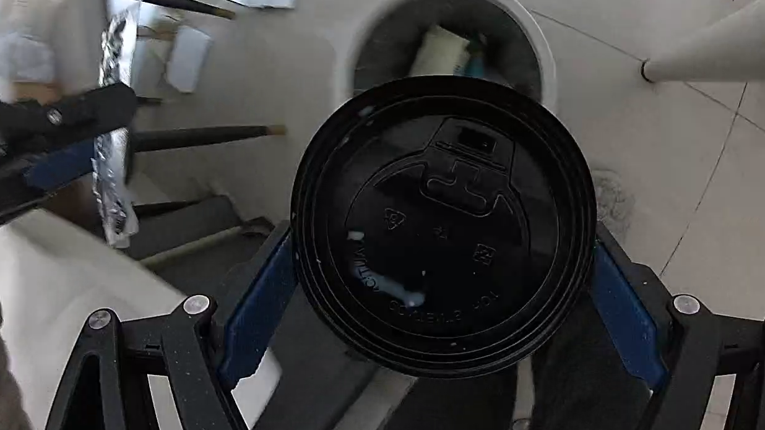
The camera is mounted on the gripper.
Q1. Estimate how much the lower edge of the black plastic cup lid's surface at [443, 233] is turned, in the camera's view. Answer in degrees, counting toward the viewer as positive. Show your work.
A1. Normal (right, down, forward): x=-0.21, y=0.02, z=-0.98
Result: -4

